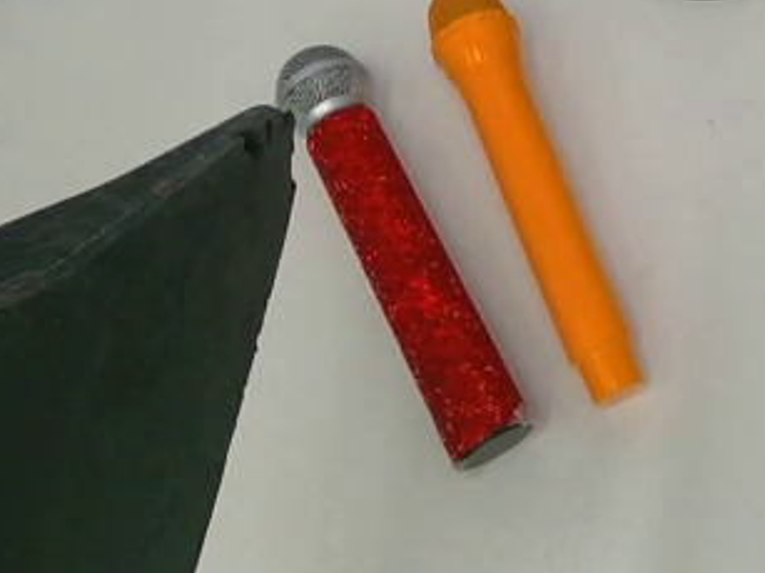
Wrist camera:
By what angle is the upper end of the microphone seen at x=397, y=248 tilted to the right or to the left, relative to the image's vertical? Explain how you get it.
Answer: Ends: upper x=306, y=49; lower x=494, y=456
Result: To the left by 25°.
